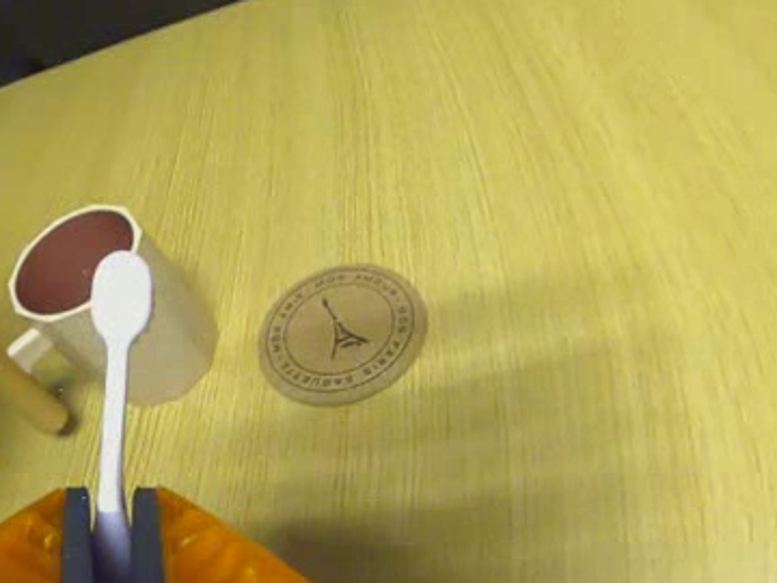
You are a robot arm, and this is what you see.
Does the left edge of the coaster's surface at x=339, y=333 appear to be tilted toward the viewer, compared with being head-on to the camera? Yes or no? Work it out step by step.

Normal (right, down, forward): (-0.27, -0.53, -0.81)
Result: no

